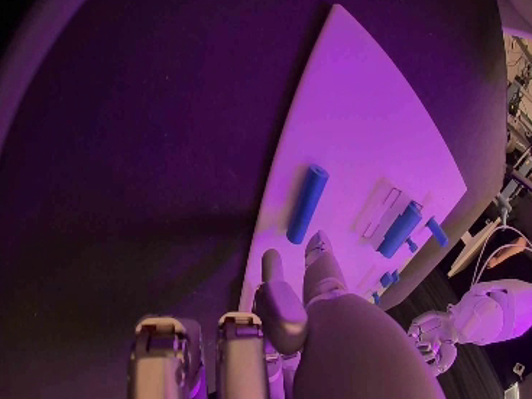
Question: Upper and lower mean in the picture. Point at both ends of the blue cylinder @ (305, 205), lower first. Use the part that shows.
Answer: (292, 242) and (320, 167)

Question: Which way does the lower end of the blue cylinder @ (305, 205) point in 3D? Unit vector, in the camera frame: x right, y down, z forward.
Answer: x=-0.24, y=0.83, z=0.50

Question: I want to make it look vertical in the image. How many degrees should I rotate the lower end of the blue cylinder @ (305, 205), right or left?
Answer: turn it 20 degrees right

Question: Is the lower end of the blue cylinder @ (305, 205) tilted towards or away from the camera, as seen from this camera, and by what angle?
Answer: 28 degrees away from the camera

